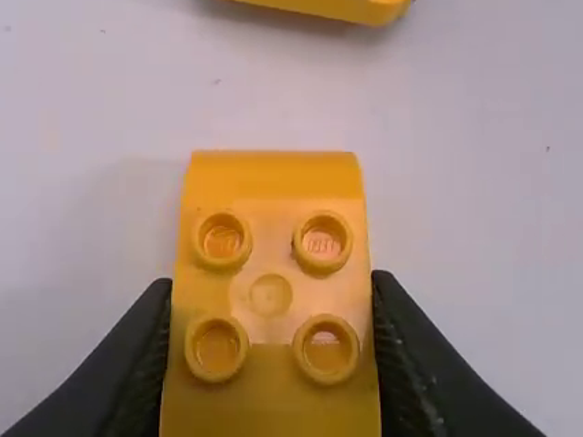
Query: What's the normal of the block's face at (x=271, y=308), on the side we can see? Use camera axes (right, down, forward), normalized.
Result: x=0.06, y=-0.26, z=-0.97
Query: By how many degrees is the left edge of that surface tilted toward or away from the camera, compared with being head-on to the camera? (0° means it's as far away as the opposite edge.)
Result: 1° toward
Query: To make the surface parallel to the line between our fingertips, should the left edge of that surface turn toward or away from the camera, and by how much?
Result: Turn it 1° away from the camera
